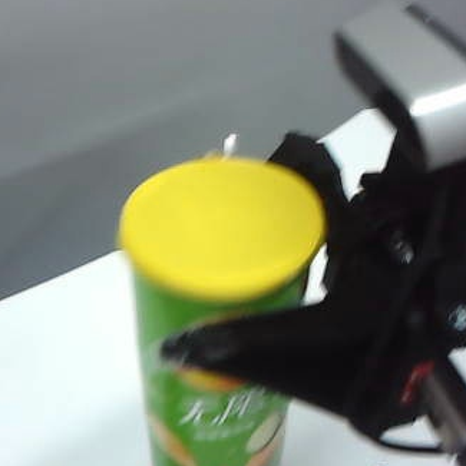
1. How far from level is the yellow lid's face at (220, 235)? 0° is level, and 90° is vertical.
13 deg.
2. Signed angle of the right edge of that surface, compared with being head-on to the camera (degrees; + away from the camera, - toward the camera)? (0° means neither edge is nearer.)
-6
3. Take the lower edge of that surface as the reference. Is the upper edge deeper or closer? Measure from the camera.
Deeper.
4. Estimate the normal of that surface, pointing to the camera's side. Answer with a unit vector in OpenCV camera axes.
[-0.06, -0.69, -0.72]
